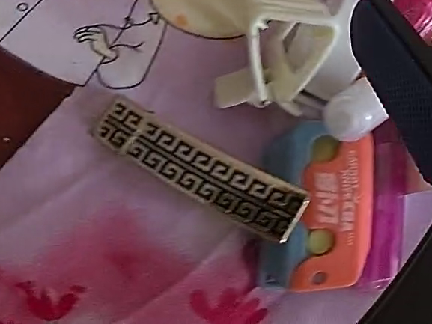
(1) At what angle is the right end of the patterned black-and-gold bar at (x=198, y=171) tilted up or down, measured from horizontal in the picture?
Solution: down by 29 deg
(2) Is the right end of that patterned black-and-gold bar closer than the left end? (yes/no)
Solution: yes
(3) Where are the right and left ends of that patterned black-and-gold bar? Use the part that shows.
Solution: (x=299, y=222) and (x=102, y=112)
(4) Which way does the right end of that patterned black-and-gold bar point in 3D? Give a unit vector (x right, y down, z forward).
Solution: (0.85, 0.51, -0.13)
